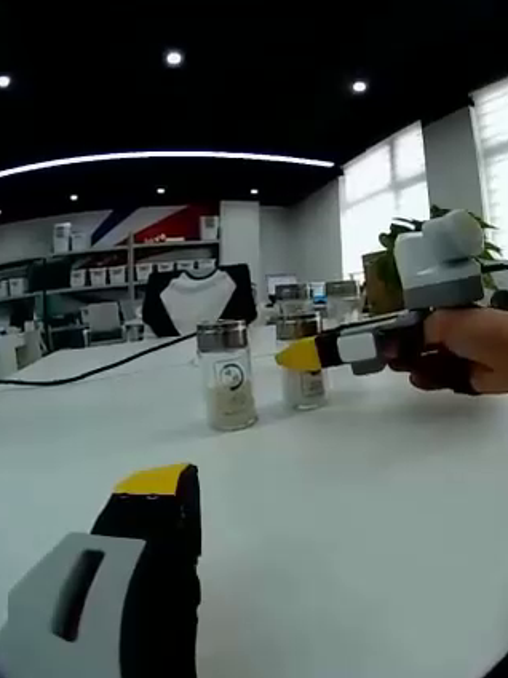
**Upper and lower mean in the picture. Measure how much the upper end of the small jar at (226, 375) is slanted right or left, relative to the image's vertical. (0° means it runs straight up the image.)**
Left by 8 degrees

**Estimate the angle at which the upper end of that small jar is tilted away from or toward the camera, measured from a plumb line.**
Away by 5 degrees

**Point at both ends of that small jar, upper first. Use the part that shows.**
(220, 320) and (234, 430)

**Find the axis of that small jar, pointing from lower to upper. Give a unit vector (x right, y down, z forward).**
(-0.10, -0.99, -0.04)

